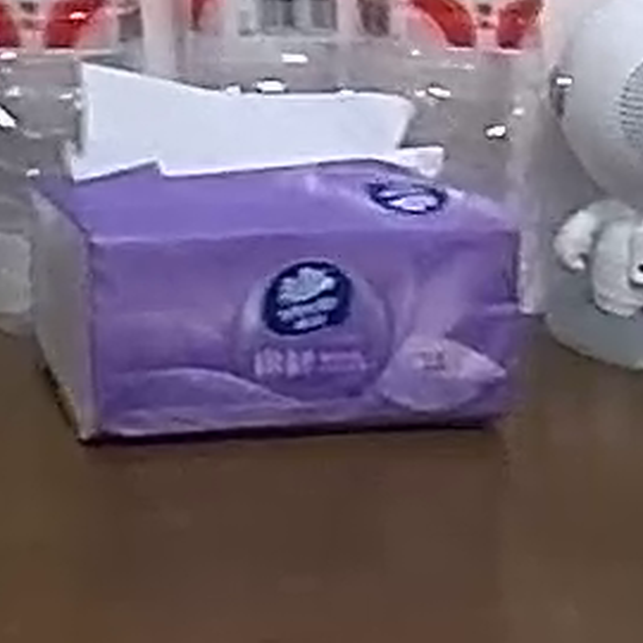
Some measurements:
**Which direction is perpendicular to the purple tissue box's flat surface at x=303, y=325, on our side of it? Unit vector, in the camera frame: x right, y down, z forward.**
x=0.30, y=0.25, z=-0.92

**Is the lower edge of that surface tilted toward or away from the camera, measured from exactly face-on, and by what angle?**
Away from the camera by 15°.

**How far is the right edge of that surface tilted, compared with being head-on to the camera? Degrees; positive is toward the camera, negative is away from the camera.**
-18

